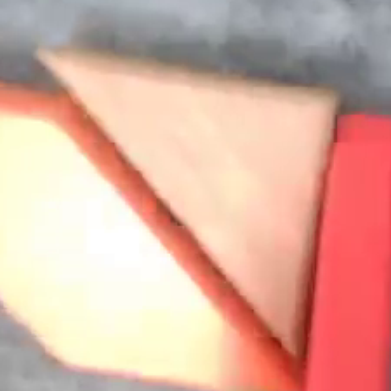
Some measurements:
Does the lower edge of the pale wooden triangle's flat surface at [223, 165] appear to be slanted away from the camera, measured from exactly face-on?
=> Yes.
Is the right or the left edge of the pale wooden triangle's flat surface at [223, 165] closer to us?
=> The right edge.
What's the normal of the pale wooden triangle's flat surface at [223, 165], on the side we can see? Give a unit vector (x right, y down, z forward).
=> x=-0.25, y=0.27, z=-0.93
